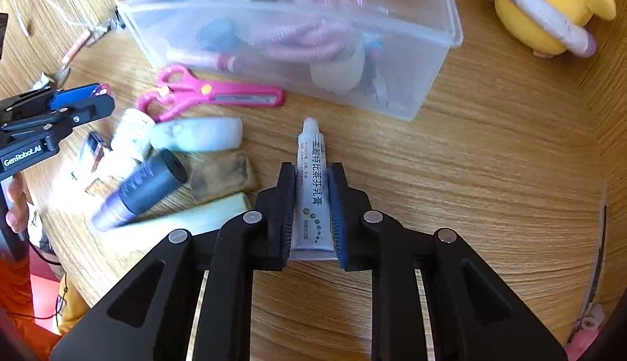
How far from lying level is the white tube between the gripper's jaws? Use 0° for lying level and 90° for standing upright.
20 degrees
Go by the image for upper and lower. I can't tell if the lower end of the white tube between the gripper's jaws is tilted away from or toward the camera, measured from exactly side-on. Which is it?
toward the camera
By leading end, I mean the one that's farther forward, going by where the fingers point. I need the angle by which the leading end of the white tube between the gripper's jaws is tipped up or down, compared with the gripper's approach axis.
up by 19 degrees
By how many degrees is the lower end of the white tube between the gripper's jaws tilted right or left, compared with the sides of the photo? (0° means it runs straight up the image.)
0 degrees
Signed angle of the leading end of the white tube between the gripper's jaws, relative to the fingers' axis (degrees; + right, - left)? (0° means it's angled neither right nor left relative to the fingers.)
0
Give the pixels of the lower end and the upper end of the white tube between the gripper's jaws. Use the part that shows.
<311, 251> and <311, 117>
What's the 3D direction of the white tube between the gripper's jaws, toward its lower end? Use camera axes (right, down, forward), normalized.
[0.01, 0.77, -0.64]
